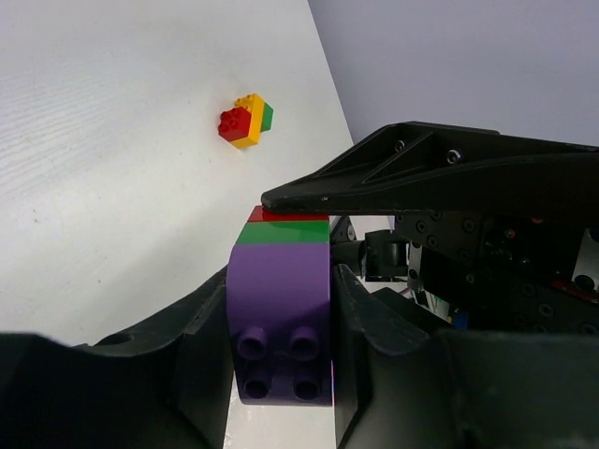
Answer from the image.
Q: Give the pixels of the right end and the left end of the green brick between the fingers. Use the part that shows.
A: 329,231 and 236,233
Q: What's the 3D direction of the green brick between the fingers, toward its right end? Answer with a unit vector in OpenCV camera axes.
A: [0.99, -0.02, 0.13]
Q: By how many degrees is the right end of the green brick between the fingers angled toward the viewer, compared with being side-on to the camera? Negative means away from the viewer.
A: -5
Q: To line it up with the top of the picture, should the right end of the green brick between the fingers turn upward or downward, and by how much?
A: turn it downward by 2 deg
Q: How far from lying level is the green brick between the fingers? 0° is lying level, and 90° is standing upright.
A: 50 deg
